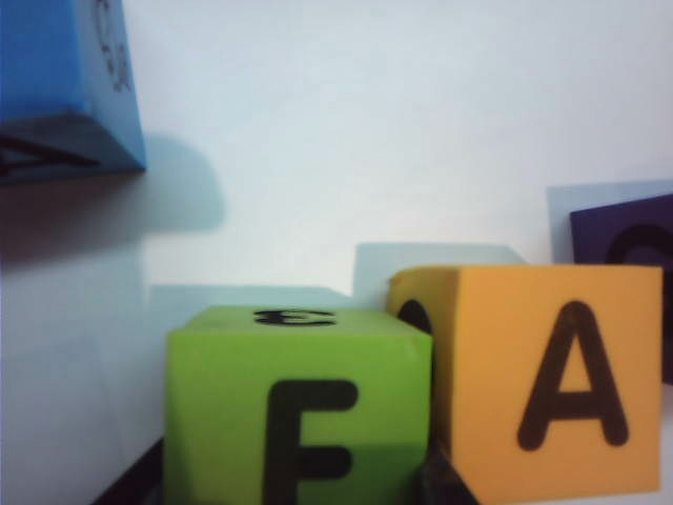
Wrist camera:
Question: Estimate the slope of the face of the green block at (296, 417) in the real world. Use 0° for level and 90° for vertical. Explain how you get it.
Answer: Normal (right, down, forward): [0.12, -0.02, -0.99]
Up: [0.19, -0.03, -0.98]
Result: 4 degrees

